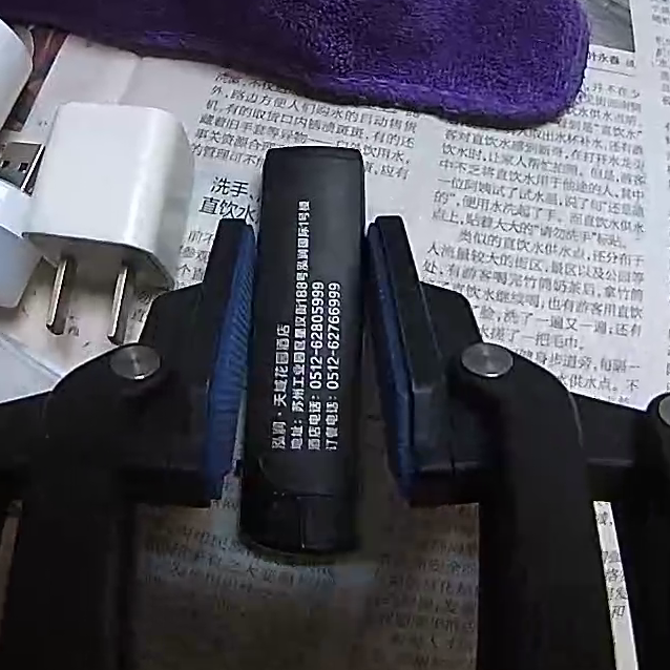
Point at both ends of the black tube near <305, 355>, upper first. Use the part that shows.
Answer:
<315, 145> and <295, 561>
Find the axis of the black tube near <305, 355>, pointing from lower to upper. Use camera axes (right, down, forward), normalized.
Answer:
[0.03, -0.98, 0.21]
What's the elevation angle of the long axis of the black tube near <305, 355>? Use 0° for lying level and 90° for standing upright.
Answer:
0°.
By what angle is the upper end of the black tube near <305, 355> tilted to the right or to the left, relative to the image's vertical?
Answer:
3° right.
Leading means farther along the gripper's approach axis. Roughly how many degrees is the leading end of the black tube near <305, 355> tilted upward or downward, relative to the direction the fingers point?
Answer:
40° up.
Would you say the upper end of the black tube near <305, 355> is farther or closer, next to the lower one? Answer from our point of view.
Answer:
Farther.
